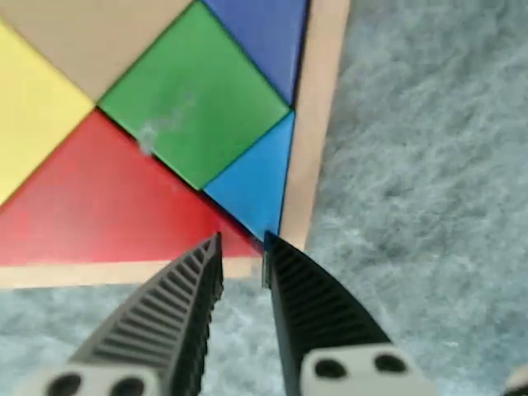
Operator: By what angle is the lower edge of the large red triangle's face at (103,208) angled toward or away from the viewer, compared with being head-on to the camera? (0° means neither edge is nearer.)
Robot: 37 degrees away
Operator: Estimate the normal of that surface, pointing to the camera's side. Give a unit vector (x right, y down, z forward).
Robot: (0.19, 0.57, -0.80)
